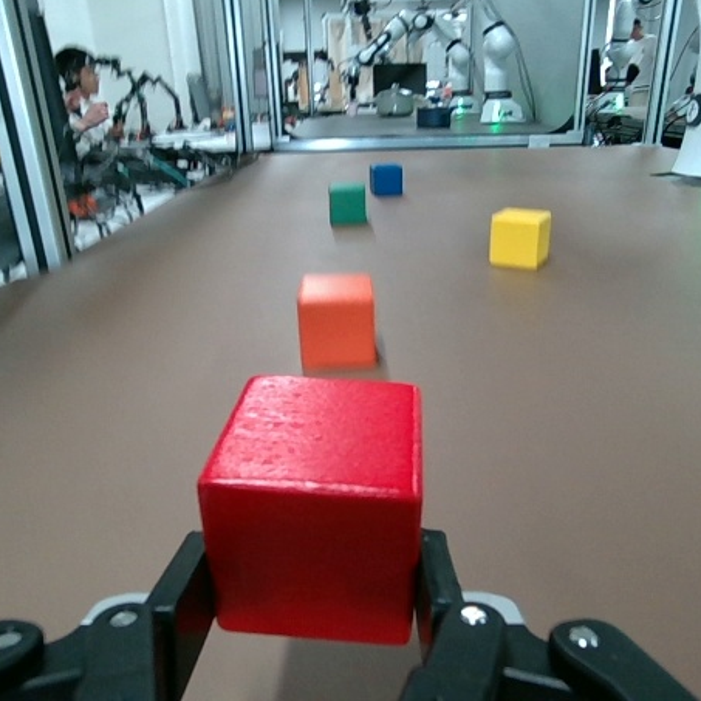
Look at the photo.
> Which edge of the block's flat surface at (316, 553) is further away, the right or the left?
left
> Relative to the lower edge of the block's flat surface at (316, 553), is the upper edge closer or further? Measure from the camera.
closer
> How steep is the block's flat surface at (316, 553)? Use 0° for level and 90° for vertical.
87 deg
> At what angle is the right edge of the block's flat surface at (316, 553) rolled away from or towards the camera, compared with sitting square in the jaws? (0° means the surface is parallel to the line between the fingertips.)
5 deg towards
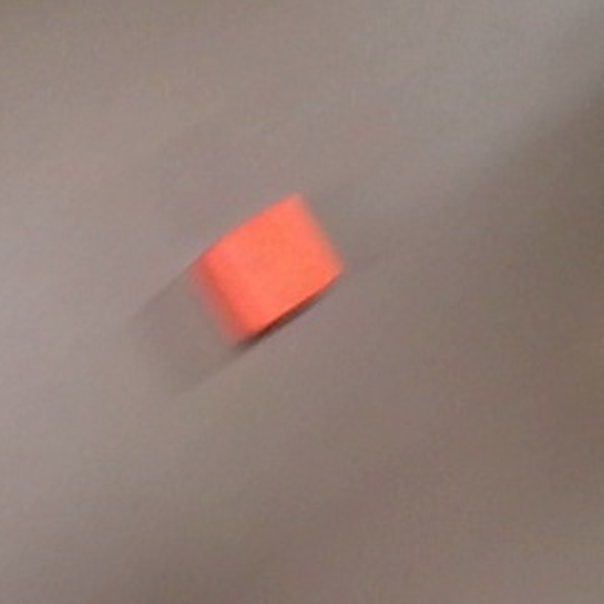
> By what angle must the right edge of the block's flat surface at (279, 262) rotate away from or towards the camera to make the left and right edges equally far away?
turn it 23 deg towards the camera
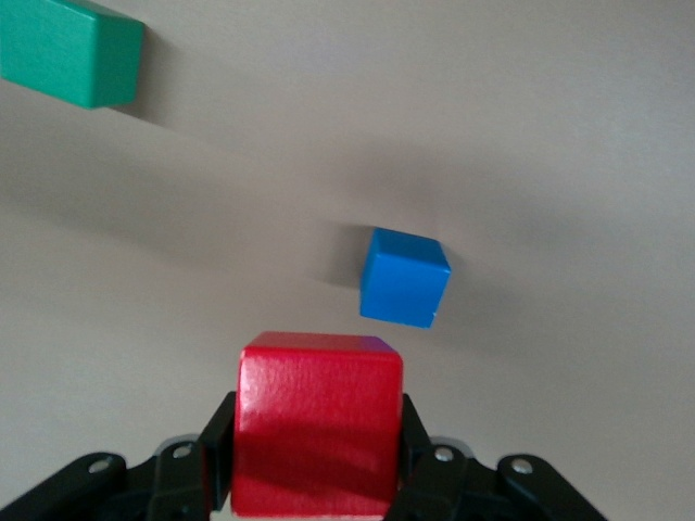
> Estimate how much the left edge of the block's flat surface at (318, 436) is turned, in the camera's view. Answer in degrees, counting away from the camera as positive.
0
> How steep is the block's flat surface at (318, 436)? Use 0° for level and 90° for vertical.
30 deg
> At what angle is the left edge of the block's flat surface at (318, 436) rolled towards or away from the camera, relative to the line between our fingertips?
4 deg towards
